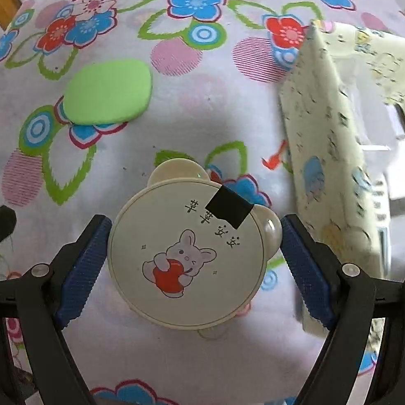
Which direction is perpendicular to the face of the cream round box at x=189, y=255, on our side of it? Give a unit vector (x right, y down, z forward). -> [0.01, 0.00, -1.00]
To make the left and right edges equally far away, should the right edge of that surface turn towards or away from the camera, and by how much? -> Turn it away from the camera by 2 degrees
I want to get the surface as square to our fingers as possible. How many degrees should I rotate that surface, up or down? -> Turn it down by 26 degrees
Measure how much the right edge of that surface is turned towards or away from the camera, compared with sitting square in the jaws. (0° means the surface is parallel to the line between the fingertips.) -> Towards the camera by 1 degree
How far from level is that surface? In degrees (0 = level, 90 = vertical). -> 10 degrees
